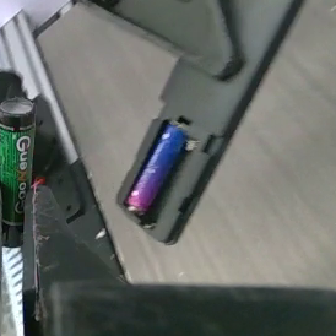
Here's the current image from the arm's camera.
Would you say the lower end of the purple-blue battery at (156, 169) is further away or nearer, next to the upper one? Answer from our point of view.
Further away.
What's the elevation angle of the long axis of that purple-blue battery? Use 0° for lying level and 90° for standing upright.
23 degrees.
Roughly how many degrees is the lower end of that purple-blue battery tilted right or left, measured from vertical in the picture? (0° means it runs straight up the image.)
29 degrees left.
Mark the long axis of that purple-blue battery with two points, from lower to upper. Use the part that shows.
(133, 213) and (180, 126)
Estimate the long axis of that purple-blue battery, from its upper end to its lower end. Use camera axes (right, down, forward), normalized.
(-0.46, 0.83, 0.31)
